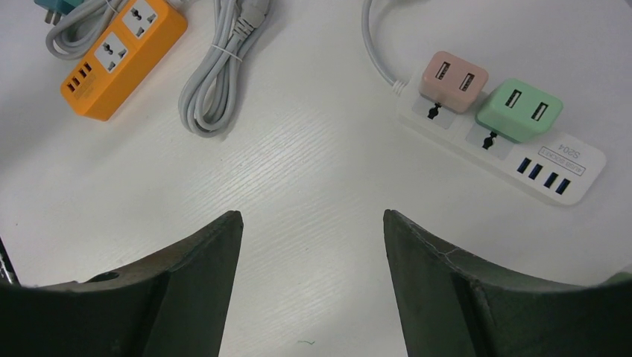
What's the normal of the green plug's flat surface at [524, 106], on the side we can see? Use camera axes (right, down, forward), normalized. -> (-0.23, -0.05, -0.97)
